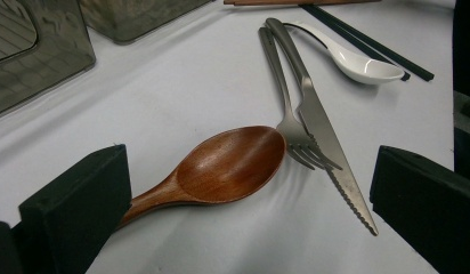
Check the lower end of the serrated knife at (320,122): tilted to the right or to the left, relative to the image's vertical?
Right.
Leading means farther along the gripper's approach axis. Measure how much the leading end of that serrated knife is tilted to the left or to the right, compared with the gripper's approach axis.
Left by 7 deg.
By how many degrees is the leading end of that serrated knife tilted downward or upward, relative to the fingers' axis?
Up by 36 deg.
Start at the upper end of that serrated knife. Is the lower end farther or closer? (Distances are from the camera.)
Closer.
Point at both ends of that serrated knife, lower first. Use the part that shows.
(367,236) and (274,15)
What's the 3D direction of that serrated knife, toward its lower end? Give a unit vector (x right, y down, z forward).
x=0.12, y=0.80, z=-0.59
